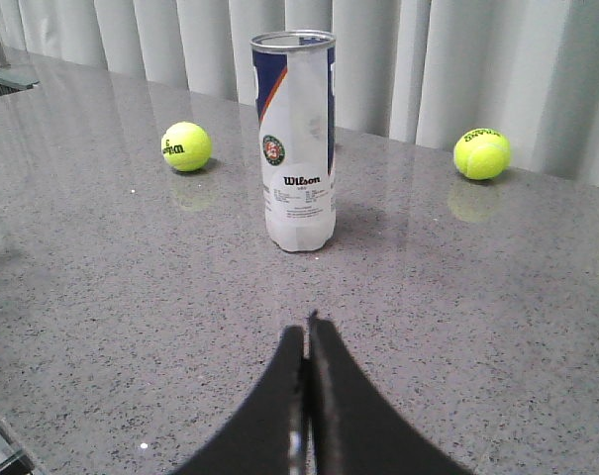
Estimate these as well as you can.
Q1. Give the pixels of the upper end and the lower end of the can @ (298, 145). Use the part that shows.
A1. (292, 30) and (304, 250)

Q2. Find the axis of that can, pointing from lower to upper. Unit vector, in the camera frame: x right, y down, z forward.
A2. (-0.05, -0.83, -0.56)

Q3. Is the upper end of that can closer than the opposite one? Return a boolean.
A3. true

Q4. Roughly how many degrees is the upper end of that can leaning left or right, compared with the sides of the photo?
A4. 3° left

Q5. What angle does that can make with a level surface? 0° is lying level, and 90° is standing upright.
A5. 88°

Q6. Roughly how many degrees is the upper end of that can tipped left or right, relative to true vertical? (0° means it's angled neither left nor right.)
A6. 1° left

